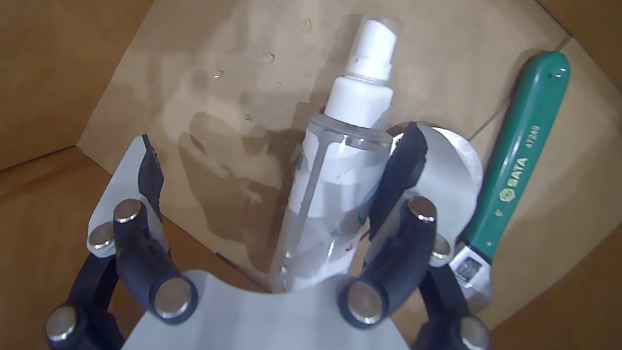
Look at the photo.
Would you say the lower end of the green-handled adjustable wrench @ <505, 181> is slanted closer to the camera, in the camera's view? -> no
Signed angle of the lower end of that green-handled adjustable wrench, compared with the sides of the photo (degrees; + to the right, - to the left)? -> -21
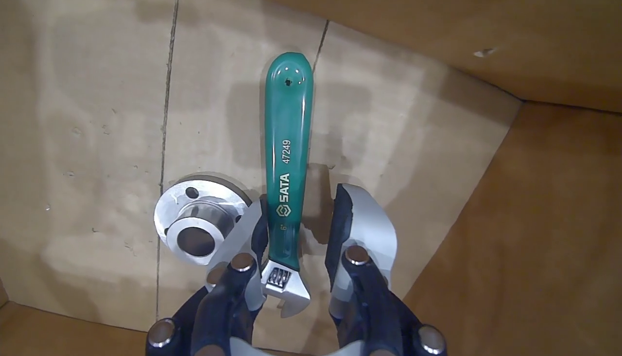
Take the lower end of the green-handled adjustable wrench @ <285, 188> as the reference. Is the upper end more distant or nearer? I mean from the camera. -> nearer
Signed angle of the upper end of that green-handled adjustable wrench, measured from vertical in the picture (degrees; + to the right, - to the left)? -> 3
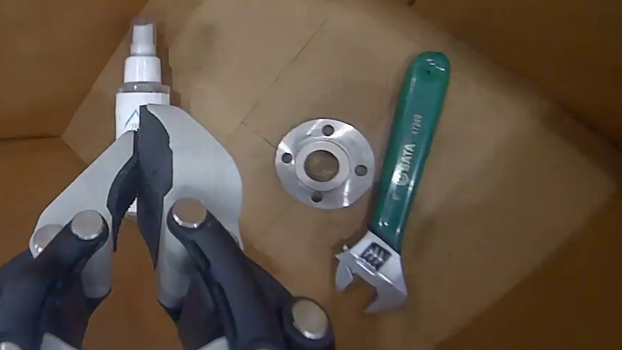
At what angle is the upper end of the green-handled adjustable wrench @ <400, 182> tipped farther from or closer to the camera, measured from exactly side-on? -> closer by 8 degrees
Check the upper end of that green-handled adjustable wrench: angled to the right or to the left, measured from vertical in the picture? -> right
